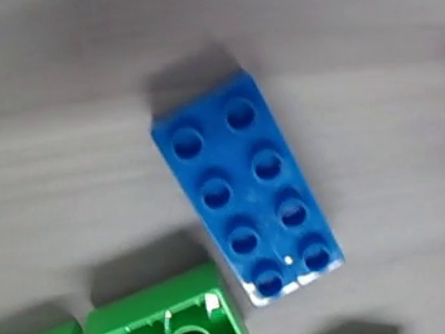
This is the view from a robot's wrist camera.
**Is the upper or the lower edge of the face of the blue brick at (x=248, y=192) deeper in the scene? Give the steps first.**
Normal (right, down, forward): x=0.12, y=0.22, z=-0.97
Result: Lower

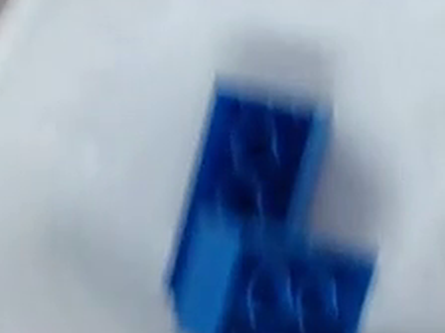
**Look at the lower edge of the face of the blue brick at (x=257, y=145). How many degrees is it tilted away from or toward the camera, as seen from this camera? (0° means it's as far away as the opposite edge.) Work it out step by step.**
Normal (right, down, forward): x=-0.18, y=-0.01, z=-0.98
Result: Toward by 2 deg

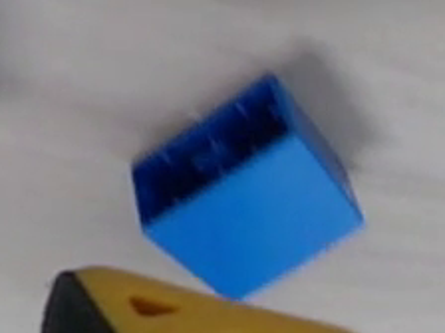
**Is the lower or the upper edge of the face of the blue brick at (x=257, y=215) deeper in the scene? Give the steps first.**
Normal (right, down, forward): x=0.23, y=0.73, z=-0.65
Result: Lower

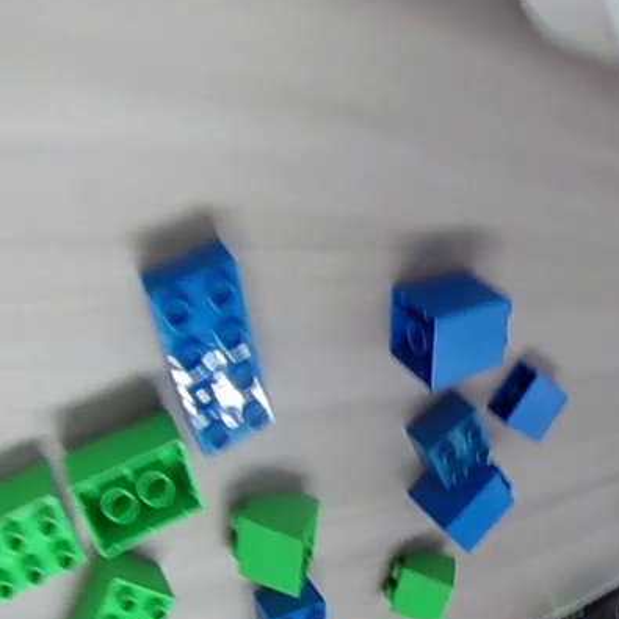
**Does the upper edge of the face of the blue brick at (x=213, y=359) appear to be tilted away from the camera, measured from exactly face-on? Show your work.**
Normal (right, down, forward): x=0.46, y=0.35, z=-0.82
Result: No

